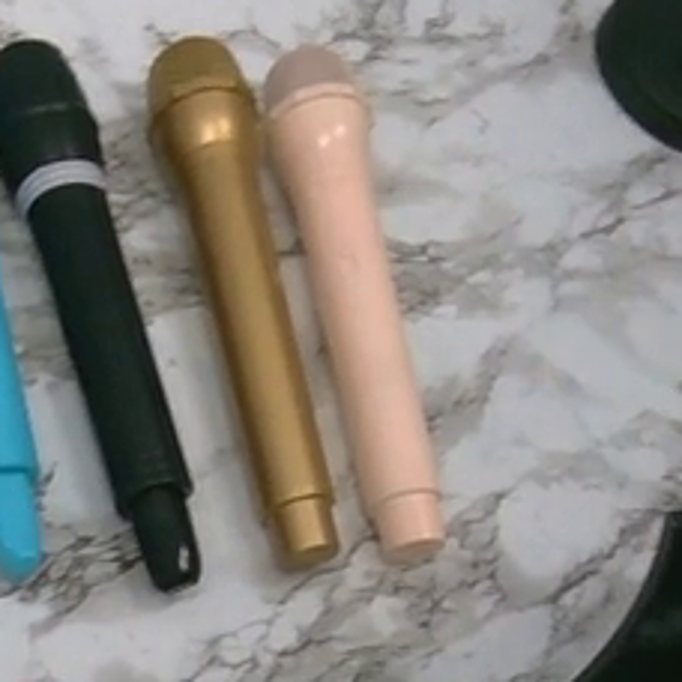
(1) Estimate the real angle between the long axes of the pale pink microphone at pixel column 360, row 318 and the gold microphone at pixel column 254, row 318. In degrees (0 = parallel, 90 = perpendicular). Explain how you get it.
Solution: Ends: lower column 416, row 560; upper column 297, row 49
Axis, upper to lower (right, down, forward): [0.22, 0.86, -0.46]
Other ends: upper column 189, row 38; lower column 311, row 567
Other axis, lower to upper: [-0.23, -0.86, 0.45]
Result: 1°
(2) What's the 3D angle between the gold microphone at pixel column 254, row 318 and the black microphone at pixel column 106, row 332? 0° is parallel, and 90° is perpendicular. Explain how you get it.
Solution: Ends: upper column 189, row 38; lower column 311, row 567
Axis, lower to upper (right, down, forward): [-0.23, -0.86, 0.45]
Other ends: upper column 15, row 42; lower column 185, row 586
Other axis, lower to upper: [-0.32, -0.86, 0.40]
Result: 6°
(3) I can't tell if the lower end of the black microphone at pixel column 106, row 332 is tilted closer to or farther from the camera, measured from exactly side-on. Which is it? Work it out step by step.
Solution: Ends: lower column 185, row 586; upper column 15, row 42
Axis, upper to lower (right, down, forward): [0.32, 0.86, -0.40]
Result: Closer
